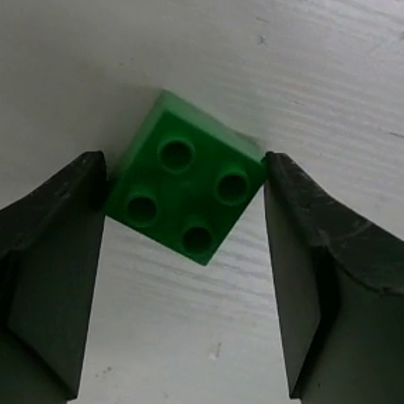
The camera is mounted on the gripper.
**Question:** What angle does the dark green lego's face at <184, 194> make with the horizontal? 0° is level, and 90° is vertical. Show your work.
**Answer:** Normal (right, down, forward): [0.05, 0.39, -0.92]
Up: [0.10, 0.43, -0.90]
Result: 4°

